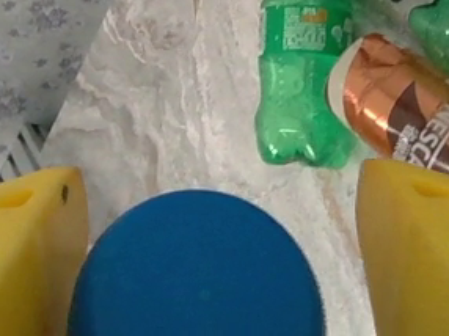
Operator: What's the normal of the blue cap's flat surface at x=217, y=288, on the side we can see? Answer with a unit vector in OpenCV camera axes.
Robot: x=-0.01, y=-0.45, z=-0.90
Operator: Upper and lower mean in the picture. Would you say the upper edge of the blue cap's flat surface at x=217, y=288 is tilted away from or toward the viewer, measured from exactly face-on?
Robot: away
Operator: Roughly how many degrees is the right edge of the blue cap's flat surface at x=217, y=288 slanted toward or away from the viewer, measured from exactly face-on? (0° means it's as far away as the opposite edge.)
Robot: 1° toward
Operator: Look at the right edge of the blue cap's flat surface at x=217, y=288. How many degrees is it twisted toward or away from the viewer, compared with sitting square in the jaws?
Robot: 0°
